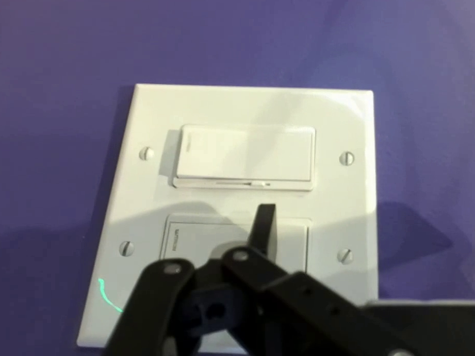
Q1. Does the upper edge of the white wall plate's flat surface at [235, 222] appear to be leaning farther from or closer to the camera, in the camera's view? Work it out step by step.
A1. Normal (right, down, forward): x=-0.21, y=-0.33, z=-0.92
Result: Farther.

